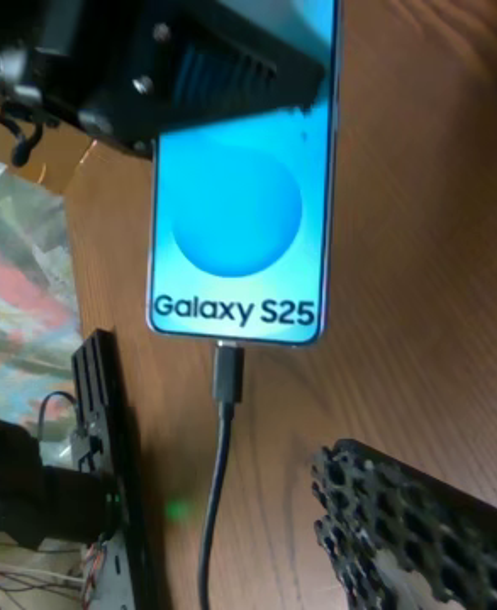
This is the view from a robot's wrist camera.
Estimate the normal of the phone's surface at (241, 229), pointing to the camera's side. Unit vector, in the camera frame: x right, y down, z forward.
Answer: x=-0.19, y=0.01, z=-0.98
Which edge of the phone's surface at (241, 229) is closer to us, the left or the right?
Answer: the right edge
